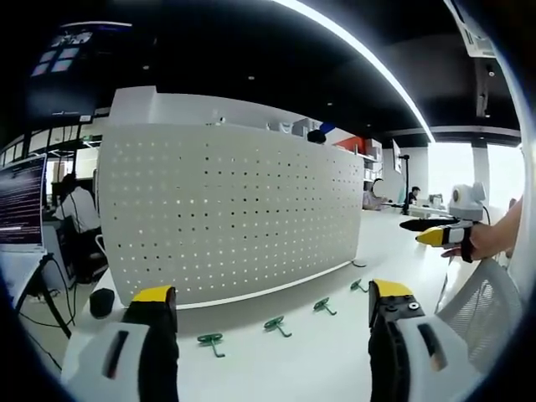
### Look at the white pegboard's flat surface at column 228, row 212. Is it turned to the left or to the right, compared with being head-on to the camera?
to the right

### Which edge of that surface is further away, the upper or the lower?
the lower edge

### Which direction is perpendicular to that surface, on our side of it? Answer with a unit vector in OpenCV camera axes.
(0.47, 0.10, -0.87)

